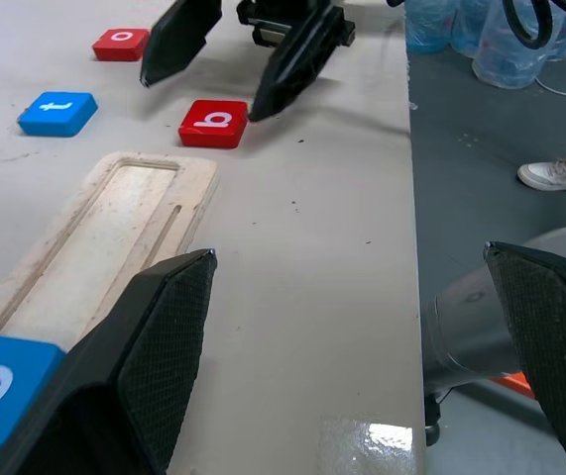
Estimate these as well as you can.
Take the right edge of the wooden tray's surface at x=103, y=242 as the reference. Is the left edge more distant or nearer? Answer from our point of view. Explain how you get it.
Normal (right, down, forward): x=-0.14, y=-0.64, z=-0.75
Result: more distant
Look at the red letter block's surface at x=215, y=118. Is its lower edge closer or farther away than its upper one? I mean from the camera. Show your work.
Normal (right, down, forward): x=-0.06, y=-0.64, z=-0.77
Result: closer
